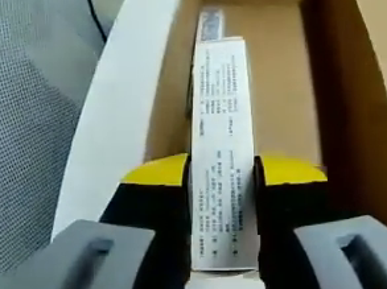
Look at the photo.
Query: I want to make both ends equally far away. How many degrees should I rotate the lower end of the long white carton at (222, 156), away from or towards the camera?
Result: turn it 20 degrees away from the camera
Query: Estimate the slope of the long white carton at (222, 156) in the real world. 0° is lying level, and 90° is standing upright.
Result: 1 degree
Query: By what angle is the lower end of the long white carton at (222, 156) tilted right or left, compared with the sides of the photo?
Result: 2 degrees right
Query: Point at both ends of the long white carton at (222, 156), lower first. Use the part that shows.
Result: (225, 271) and (218, 39)
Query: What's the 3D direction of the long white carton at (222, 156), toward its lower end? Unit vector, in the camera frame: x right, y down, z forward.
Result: [-0.03, 0.95, -0.32]
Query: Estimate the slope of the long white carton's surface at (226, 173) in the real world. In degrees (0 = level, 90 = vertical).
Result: 2 degrees
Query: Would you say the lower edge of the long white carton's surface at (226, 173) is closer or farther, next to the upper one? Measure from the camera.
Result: closer
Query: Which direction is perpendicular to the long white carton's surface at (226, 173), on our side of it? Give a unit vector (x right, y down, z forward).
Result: [-0.16, -0.32, -0.93]
